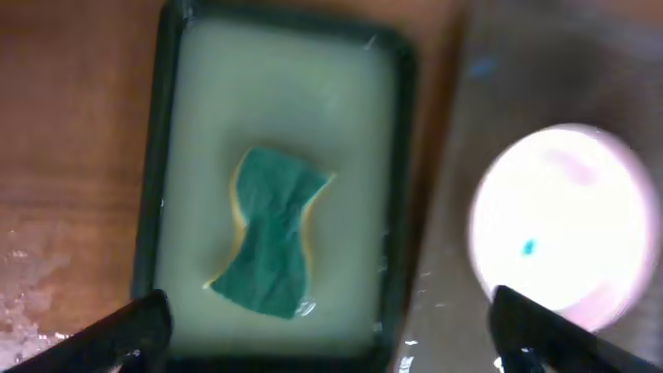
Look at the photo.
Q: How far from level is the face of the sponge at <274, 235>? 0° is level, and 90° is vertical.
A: 3 deg
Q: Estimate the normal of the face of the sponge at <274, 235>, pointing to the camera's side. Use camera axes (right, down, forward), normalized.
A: x=0.17, y=0.01, z=-0.98
